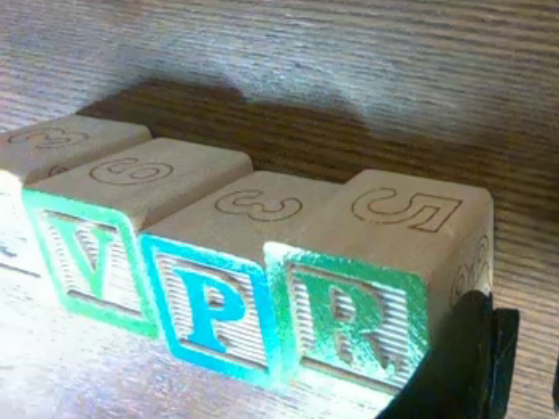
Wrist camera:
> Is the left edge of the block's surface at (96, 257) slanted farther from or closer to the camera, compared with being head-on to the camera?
farther from the camera
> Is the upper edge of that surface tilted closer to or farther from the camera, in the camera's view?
closer to the camera
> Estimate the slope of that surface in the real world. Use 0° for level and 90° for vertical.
1°
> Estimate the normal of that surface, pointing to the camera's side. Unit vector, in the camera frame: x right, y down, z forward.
x=-0.63, y=0.41, z=-0.66
